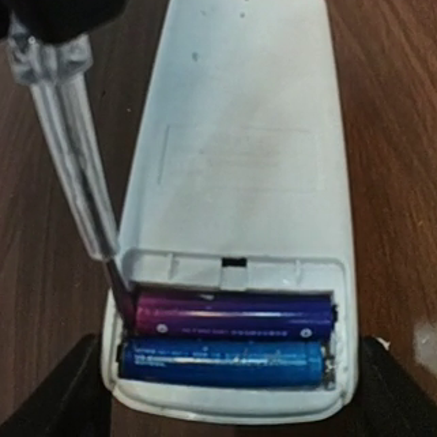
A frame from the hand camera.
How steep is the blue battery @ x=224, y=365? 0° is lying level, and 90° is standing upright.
29 degrees
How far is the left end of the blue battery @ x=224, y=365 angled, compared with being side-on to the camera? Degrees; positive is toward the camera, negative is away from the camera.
-1
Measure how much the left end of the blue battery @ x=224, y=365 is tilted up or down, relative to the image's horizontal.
2 degrees up
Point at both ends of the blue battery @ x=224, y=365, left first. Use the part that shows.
x=119, y=357 and x=328, y=364
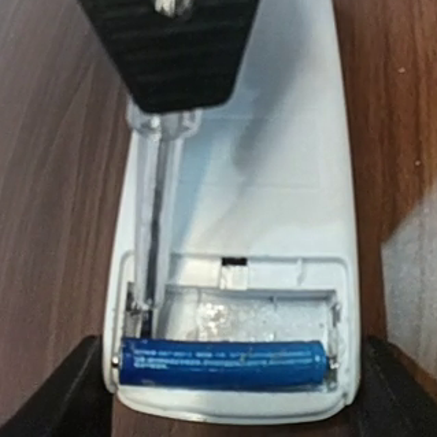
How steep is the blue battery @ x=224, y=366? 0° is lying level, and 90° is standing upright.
40 degrees
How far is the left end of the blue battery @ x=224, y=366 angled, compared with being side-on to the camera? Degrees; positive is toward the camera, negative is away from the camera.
6
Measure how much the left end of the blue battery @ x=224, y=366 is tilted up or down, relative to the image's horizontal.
1 degree up
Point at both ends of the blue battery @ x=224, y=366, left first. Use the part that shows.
x=120, y=361 and x=329, y=363
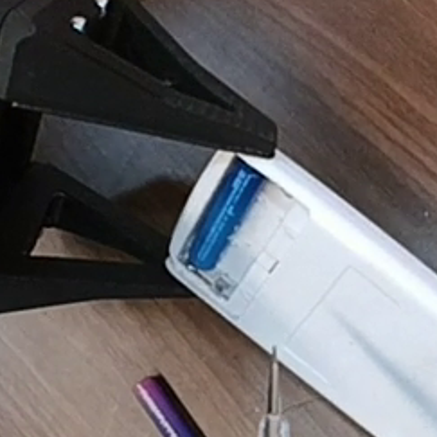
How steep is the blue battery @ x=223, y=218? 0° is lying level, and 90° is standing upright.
38 degrees
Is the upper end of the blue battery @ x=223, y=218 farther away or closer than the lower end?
closer
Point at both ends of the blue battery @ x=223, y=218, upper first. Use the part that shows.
x=251, y=166 and x=196, y=269
